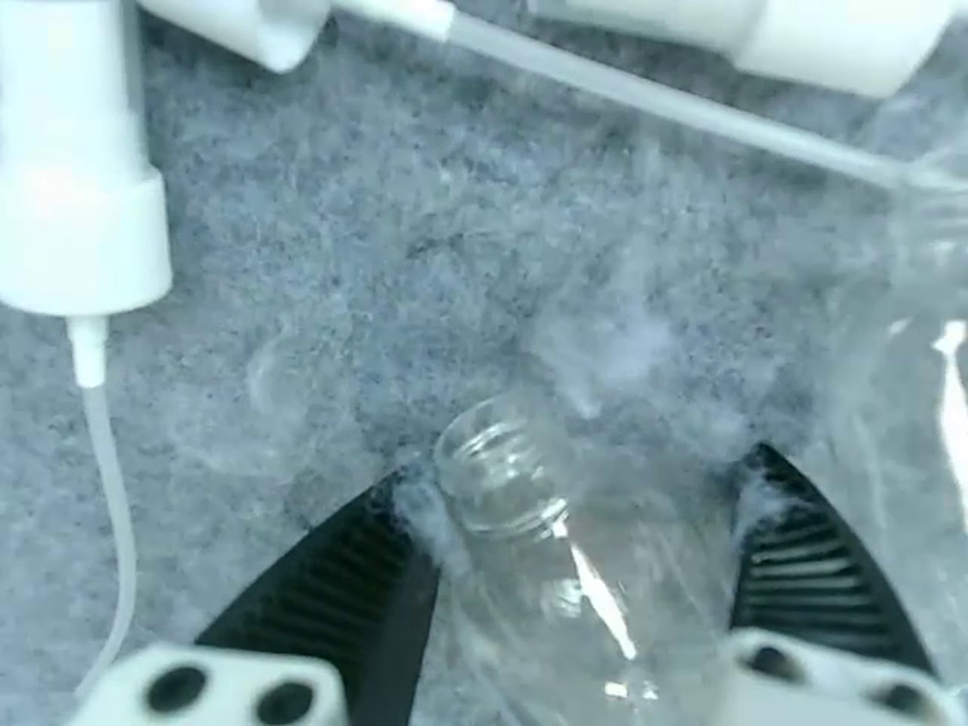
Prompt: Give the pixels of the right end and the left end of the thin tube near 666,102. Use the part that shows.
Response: 899,180 and 450,29

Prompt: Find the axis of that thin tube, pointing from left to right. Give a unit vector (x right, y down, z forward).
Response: [0.95, 0.29, 0.06]

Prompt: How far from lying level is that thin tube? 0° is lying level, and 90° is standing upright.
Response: 1°

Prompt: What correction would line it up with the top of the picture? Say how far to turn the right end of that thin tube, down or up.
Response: turn it up by 19°

